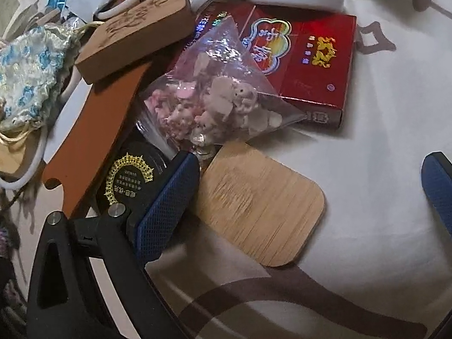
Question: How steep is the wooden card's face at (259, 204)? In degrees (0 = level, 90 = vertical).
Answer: 2 deg.

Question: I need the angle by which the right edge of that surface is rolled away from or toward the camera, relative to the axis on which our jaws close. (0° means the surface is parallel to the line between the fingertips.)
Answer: 2 deg toward the camera.

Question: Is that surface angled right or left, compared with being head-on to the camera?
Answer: Left.

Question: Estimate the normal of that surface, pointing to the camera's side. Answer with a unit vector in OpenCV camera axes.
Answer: (-0.33, -0.19, -0.93)

